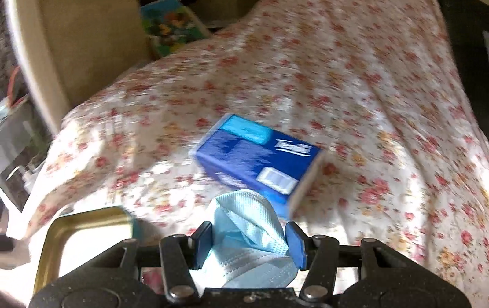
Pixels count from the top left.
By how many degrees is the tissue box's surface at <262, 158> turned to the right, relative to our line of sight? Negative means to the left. -9
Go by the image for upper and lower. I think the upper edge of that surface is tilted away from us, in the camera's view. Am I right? Yes
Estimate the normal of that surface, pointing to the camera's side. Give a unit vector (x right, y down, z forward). [-0.18, -0.62, -0.76]
